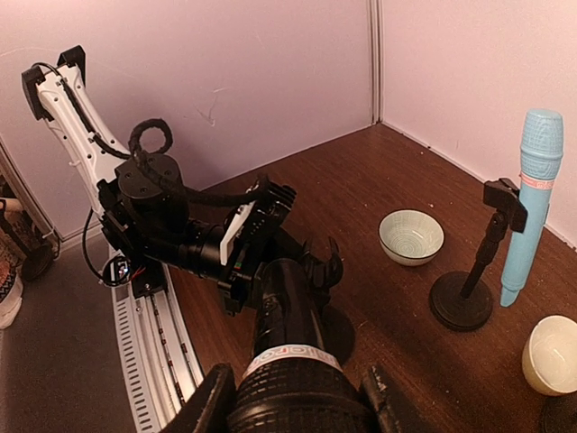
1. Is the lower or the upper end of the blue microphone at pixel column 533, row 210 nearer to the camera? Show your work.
Ends: lower column 506, row 307; upper column 545, row 109
Axis, upper to lower (right, down, forward): x=0.21, y=0.85, z=0.48
Result: upper
